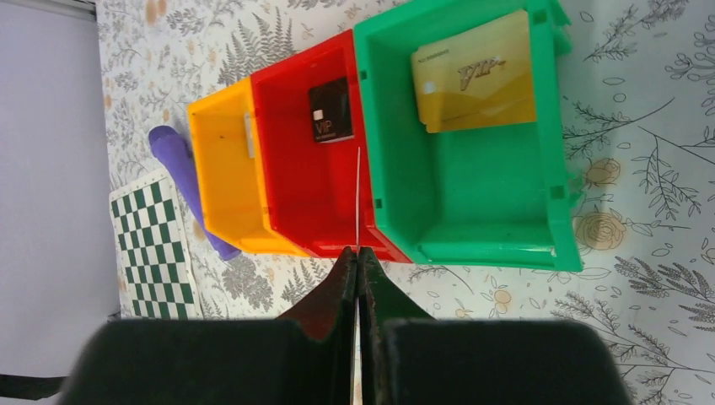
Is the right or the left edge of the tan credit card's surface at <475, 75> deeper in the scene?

Left

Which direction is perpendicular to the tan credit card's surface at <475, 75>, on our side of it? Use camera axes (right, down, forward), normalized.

[-0.61, 0.17, -0.77]

